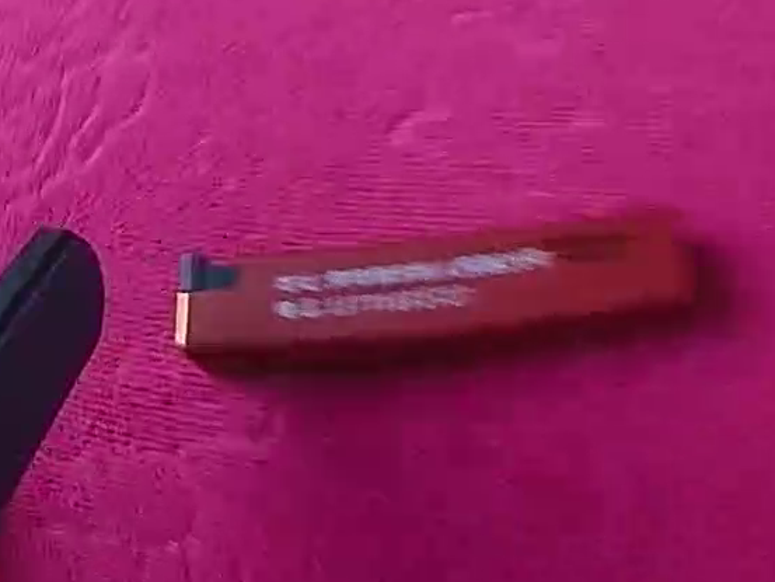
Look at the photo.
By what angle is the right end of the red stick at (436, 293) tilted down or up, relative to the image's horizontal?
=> 9 degrees up
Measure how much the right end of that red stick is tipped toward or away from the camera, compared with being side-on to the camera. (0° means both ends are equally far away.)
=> 3 degrees toward
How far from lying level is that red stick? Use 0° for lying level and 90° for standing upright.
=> 1 degree
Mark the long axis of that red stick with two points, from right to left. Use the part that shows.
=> (698, 244) and (172, 323)
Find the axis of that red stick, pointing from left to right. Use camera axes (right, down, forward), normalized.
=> [0.99, -0.14, -0.09]
